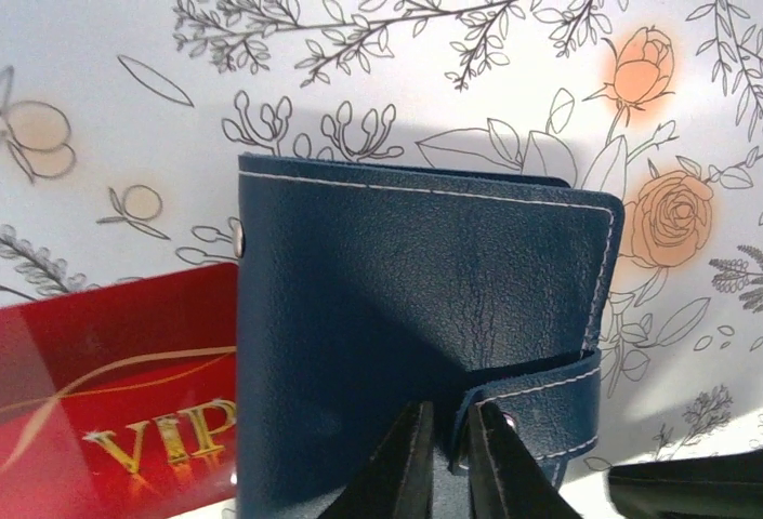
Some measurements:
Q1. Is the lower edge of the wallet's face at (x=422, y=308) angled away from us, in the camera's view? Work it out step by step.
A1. Normal (right, down, forward): [0.17, 0.15, -0.97]
Result: yes

